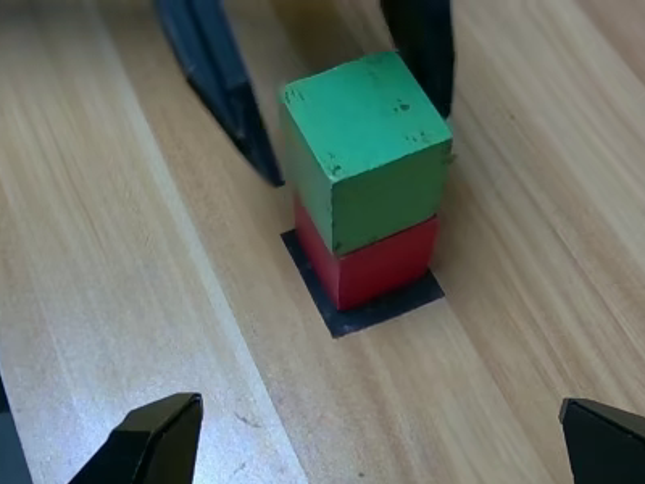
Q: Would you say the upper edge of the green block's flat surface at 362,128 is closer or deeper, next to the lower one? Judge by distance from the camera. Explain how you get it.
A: Normal (right, down, forward): [-0.02, -0.56, -0.83]
Result: Deeper.
